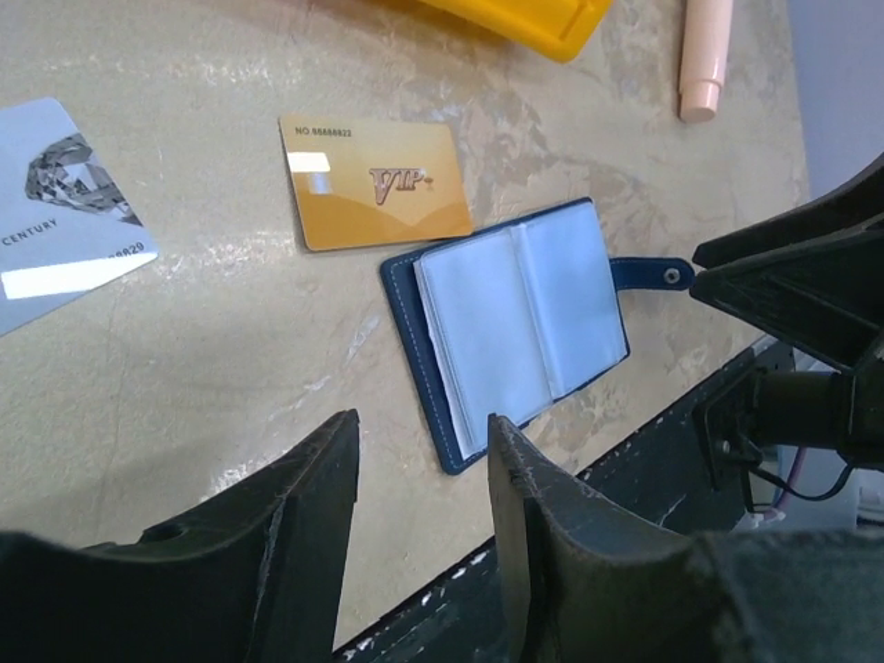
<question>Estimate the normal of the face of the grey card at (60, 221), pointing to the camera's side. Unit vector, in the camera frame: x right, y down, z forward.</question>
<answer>(0.63, -0.04, -0.77)</answer>
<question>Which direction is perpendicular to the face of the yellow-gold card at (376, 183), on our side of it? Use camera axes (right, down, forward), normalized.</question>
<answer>(0.63, -0.10, -0.77)</answer>
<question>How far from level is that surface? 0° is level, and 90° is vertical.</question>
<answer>4 degrees</answer>
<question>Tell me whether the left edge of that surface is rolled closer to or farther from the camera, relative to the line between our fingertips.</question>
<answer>Closer to the camera</answer>
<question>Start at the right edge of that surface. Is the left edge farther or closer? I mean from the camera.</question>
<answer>Closer</answer>
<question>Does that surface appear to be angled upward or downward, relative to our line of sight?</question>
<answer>Upward</answer>
